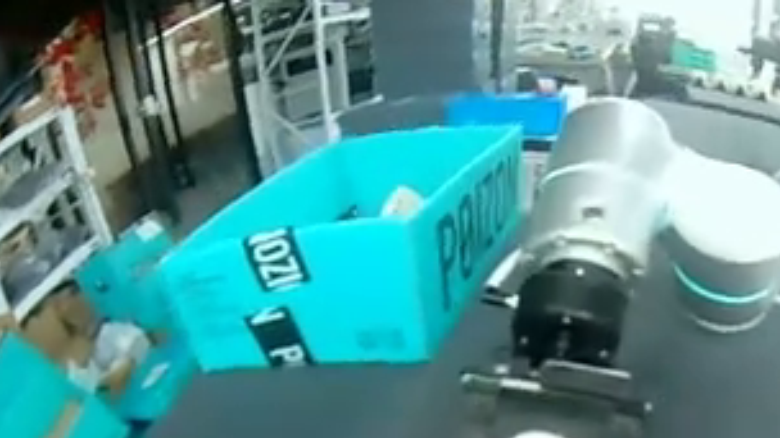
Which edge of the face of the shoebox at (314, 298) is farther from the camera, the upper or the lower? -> lower
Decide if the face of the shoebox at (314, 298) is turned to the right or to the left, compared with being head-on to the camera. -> left
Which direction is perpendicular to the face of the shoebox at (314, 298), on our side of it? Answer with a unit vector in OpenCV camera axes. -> x=-0.33, y=0.37, z=-0.87
